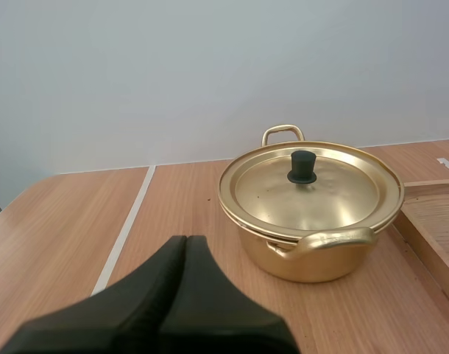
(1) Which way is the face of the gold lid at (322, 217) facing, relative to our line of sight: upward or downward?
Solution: up
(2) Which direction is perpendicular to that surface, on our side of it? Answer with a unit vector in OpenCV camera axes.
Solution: (-0.12, -0.86, -0.50)
